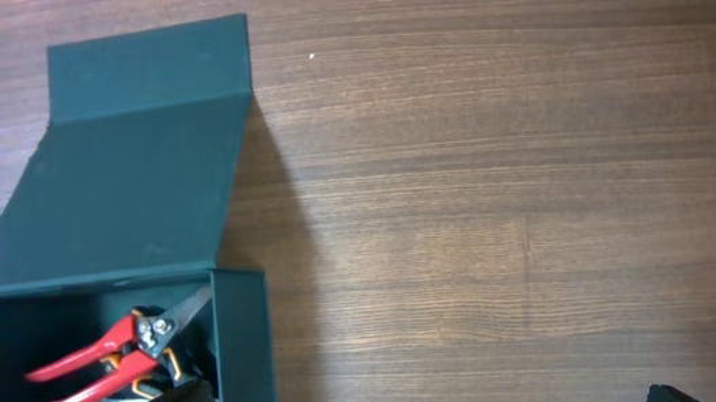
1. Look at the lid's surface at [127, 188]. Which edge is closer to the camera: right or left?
right
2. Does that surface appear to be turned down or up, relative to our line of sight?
up
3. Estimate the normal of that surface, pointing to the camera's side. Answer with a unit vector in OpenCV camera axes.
x=-0.25, y=-0.60, z=-0.76
